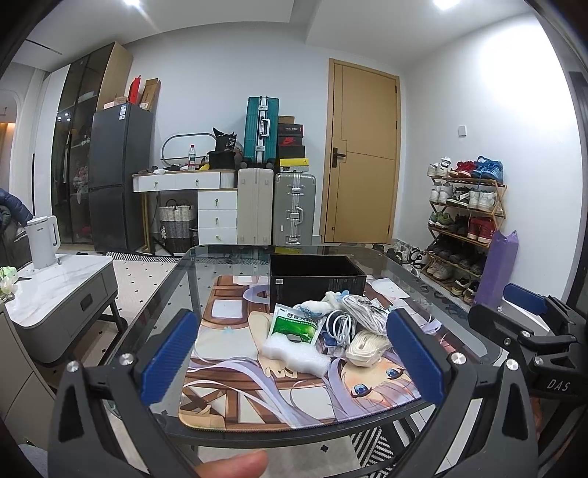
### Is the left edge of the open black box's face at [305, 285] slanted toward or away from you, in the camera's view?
Toward me

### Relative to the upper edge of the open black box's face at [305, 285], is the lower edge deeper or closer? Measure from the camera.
Deeper

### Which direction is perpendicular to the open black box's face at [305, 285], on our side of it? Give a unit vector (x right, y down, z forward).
[0.13, 0.21, -0.97]

